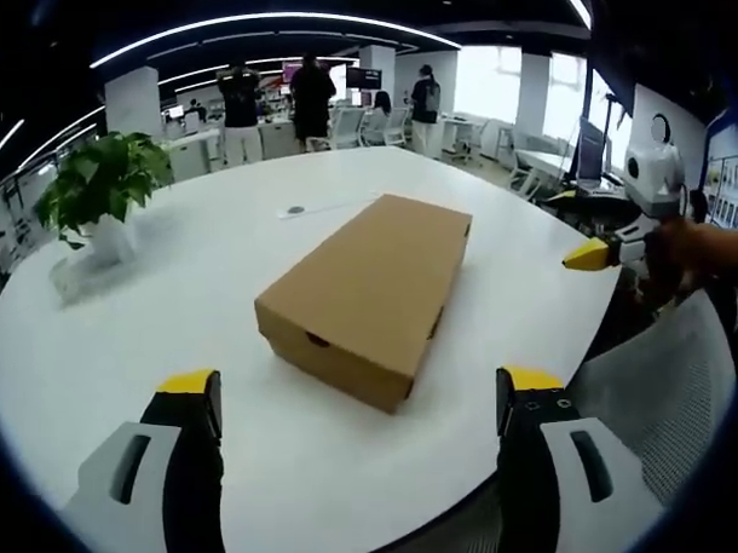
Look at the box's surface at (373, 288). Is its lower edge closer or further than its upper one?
closer
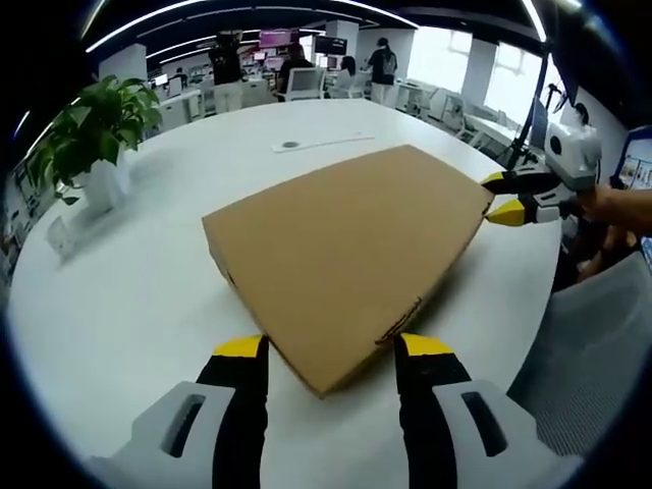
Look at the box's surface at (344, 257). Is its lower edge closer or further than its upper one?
closer
